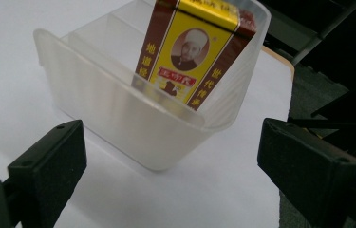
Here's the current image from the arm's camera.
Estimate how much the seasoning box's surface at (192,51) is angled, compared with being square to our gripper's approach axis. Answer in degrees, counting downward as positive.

33

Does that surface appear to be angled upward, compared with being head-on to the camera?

no

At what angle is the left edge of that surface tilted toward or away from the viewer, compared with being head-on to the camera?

4° away

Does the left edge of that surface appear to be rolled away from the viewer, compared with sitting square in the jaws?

yes

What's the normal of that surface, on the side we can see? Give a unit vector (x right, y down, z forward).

(-0.12, 0.76, -0.64)

